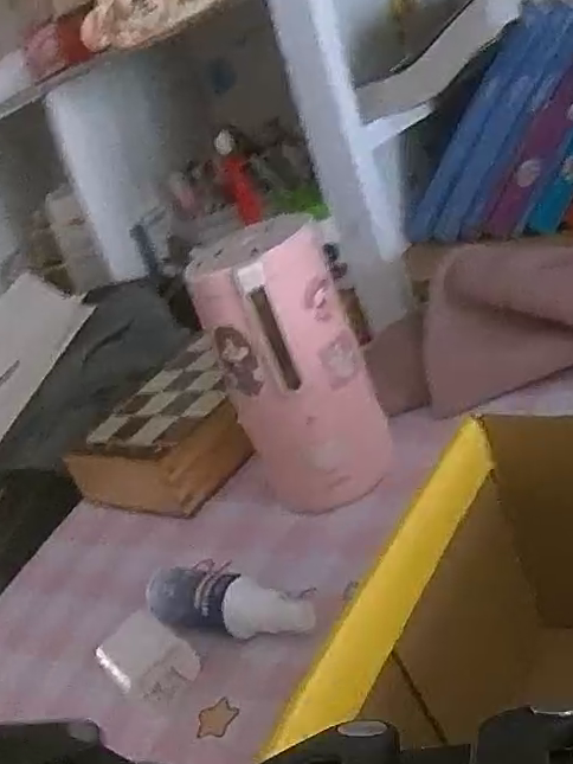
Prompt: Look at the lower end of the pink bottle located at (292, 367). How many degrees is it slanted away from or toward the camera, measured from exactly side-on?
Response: away from the camera by 22°

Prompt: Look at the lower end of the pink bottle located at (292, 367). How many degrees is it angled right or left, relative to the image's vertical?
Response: right by 21°

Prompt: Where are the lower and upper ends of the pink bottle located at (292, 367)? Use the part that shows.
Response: (347, 503) and (243, 228)

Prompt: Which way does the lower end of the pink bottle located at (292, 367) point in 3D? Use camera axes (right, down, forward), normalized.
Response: [0.36, 0.85, 0.38]

